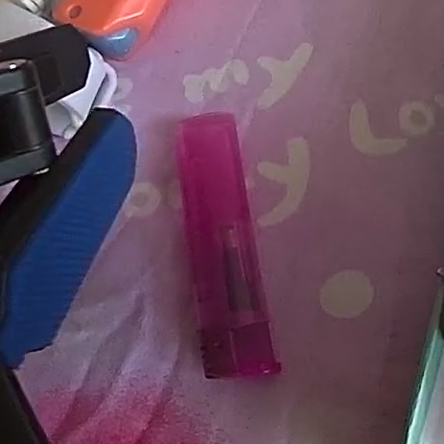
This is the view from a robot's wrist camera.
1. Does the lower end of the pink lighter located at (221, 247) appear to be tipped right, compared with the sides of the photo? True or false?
True.
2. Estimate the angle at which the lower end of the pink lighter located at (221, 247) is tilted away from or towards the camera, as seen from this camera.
16° towards.
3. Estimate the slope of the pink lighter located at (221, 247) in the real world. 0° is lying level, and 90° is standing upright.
1°.
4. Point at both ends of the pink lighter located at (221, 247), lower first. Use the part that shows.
(244, 378) and (204, 113)
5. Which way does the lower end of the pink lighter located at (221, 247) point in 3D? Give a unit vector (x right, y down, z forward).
(0.11, 0.94, -0.31)
